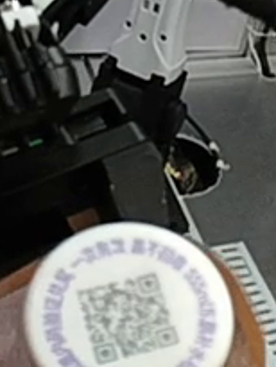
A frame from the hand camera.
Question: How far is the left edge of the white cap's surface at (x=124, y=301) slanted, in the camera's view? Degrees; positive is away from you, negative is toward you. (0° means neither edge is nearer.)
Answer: -6

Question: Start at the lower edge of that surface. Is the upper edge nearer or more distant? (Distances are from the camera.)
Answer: more distant

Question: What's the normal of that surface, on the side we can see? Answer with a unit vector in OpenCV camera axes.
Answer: (0.13, -0.37, -0.92)

